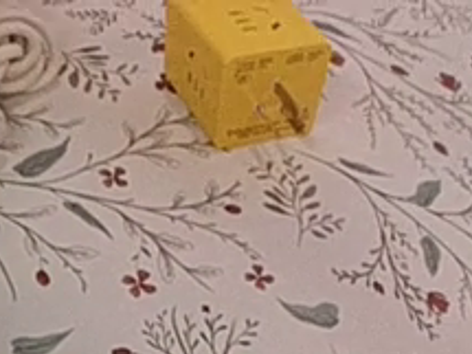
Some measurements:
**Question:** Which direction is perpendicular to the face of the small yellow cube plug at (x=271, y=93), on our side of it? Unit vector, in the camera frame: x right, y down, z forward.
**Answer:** (0.42, 0.69, -0.59)

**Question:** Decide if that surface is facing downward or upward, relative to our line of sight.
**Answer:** down

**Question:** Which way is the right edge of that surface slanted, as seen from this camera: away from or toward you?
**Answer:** away

